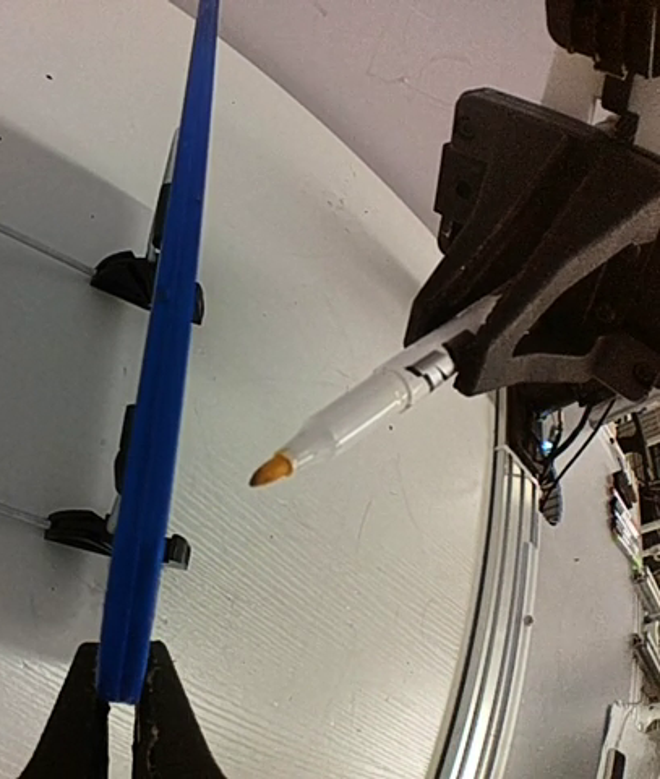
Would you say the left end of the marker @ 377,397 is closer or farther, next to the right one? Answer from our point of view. Closer.
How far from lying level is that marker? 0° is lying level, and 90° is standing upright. 17 deg.
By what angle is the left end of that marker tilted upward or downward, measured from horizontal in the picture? 38 deg down.
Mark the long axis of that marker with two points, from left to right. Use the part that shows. 253,488 and 497,298
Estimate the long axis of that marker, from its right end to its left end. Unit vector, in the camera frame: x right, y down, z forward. x=-0.67, y=0.46, z=-0.58
